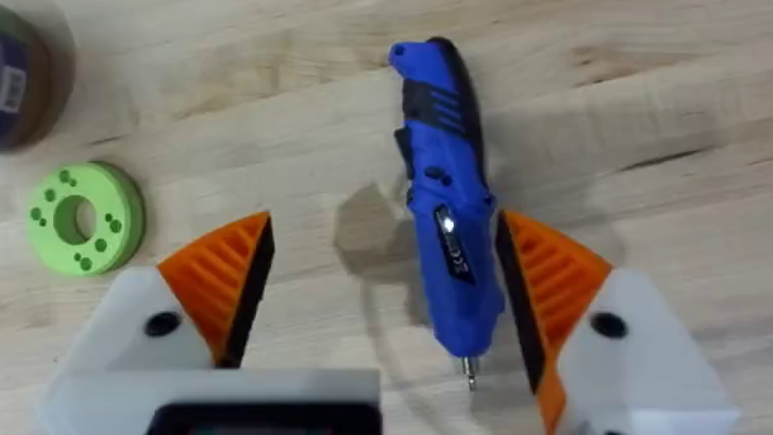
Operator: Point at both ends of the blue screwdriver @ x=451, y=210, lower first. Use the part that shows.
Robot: x=471, y=390 and x=430, y=37
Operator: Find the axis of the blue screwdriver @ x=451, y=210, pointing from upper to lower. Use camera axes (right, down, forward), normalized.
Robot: [0.10, 0.99, -0.03]
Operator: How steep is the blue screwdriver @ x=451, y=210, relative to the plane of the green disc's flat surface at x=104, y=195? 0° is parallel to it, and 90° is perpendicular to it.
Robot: 3 degrees
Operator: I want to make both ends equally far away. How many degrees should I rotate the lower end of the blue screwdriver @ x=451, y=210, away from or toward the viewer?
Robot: turn it away from the viewer by 2 degrees
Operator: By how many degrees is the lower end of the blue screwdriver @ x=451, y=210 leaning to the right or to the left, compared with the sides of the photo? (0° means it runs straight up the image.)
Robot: right by 7 degrees
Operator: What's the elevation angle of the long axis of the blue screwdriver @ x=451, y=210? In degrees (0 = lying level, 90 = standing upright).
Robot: 3 degrees
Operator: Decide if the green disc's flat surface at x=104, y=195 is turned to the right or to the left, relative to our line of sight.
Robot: left
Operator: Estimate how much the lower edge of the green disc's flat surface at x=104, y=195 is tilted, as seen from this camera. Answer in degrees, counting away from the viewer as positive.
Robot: 0
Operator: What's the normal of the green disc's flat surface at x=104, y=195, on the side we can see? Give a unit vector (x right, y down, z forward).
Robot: [-0.13, 0.04, -0.99]
